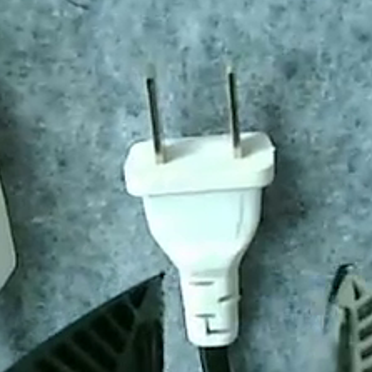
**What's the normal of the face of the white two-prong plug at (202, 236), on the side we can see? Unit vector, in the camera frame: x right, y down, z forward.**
(-0.06, 0.41, -0.91)

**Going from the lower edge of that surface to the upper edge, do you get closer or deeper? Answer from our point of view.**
closer

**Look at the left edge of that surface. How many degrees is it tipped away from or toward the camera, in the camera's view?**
away from the camera by 3°

